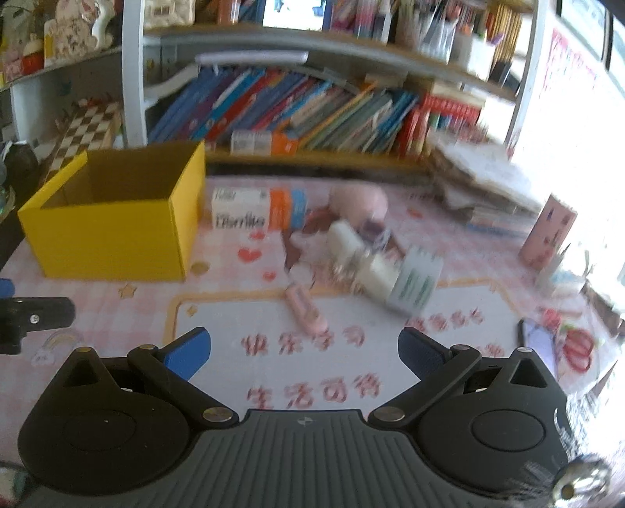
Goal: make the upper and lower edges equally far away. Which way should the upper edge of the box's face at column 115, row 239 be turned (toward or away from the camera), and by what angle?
turn it away from the camera by 40°

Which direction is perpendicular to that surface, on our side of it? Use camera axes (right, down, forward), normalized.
[0.16, 0.64, -0.75]

